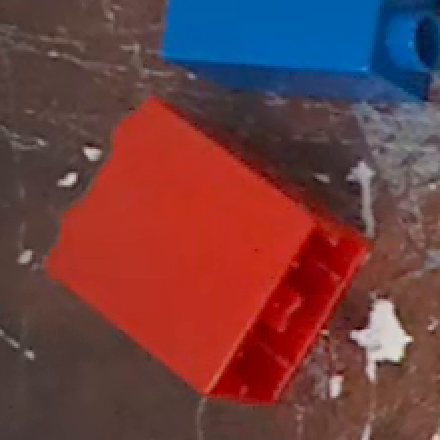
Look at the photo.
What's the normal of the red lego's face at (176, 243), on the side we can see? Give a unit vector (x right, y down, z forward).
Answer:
x=-0.64, y=-0.20, z=-0.74
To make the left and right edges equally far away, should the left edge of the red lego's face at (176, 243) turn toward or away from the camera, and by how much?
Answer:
turn it toward the camera by 42 degrees
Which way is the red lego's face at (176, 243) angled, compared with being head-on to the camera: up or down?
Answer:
up
